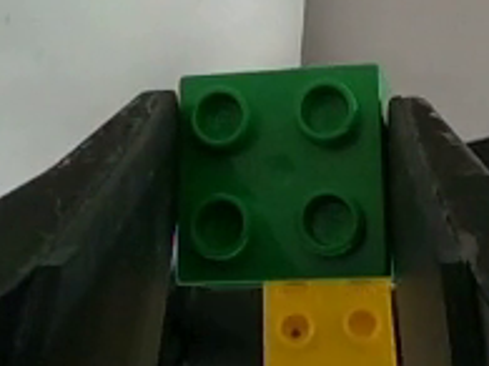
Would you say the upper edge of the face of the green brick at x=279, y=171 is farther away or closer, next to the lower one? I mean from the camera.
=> Farther away
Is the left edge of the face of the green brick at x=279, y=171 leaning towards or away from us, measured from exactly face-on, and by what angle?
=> 8° away from us
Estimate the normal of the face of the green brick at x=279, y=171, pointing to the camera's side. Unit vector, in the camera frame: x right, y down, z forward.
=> x=-0.17, y=-0.14, z=-0.98
